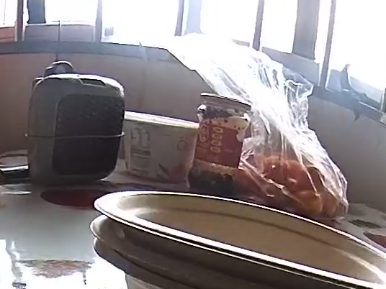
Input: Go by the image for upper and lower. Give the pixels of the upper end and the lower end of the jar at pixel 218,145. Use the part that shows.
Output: 226,97 and 209,194
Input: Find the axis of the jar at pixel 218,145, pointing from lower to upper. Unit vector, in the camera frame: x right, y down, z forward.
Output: [0.17, -0.98, -0.08]
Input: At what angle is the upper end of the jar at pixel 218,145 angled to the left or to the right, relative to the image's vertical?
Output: 9° right
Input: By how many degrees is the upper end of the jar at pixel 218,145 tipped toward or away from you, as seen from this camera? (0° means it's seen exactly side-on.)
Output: 4° toward
